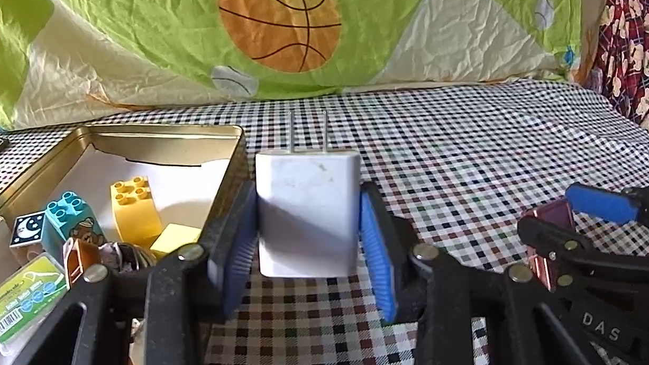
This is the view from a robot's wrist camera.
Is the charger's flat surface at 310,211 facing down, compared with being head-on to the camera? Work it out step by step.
Normal (right, down, forward): [0.02, 0.25, -0.97]
Result: yes
